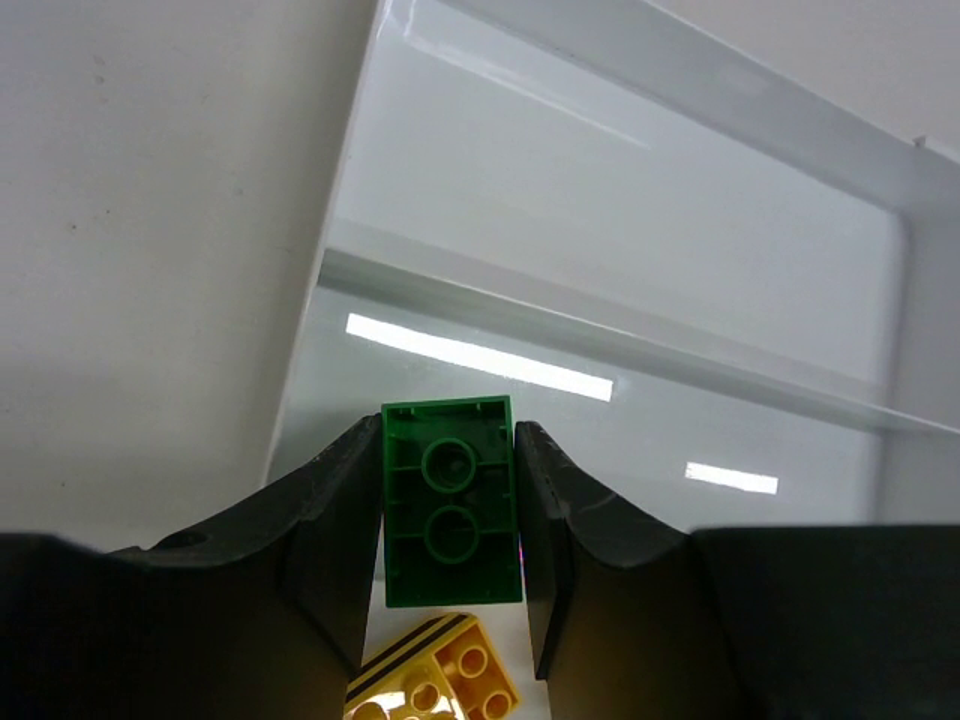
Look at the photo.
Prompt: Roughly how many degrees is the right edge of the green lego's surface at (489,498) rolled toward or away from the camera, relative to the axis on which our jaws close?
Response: toward the camera by 4 degrees

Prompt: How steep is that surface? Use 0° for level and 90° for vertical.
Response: 29 degrees

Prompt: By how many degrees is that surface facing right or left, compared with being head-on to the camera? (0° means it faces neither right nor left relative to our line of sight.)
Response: left by 4 degrees

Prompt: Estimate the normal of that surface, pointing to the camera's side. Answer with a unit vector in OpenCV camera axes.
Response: x=-0.09, y=-0.30, z=-0.95

